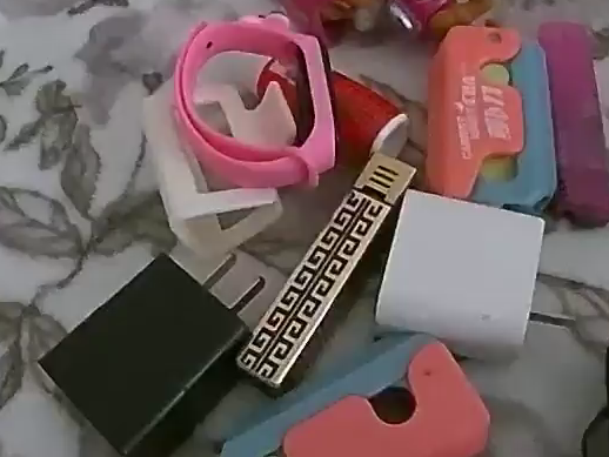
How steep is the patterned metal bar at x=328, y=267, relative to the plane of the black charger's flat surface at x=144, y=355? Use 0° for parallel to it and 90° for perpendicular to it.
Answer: 3°
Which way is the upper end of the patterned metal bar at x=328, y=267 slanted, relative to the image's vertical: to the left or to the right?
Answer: right
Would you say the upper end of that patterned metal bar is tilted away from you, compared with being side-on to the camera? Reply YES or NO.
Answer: YES
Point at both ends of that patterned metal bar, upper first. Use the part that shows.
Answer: x=401, y=152 and x=253, y=381
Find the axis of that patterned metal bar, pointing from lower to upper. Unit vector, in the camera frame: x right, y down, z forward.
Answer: x=0.52, y=-0.78, z=0.34
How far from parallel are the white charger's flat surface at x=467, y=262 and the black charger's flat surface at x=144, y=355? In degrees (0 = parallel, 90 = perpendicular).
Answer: 3°
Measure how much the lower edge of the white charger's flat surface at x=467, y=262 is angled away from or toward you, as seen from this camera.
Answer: 25° toward
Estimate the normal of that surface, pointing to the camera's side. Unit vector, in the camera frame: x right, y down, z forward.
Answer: x=-0.10, y=-0.46, z=-0.88
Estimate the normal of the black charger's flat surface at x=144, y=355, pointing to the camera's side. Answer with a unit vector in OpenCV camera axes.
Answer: x=-0.07, y=-0.50, z=-0.86
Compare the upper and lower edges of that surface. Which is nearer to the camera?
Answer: lower
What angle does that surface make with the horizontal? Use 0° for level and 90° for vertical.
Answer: 5°
